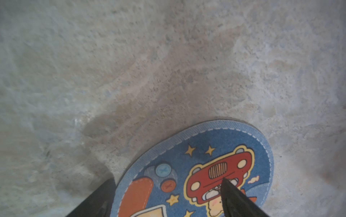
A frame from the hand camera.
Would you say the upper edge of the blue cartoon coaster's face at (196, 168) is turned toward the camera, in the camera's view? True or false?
true

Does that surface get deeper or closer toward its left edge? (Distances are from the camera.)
closer

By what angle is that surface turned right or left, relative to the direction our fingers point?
14 deg right

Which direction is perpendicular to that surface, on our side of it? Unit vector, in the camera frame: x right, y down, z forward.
x=0.26, y=0.29, z=-0.92

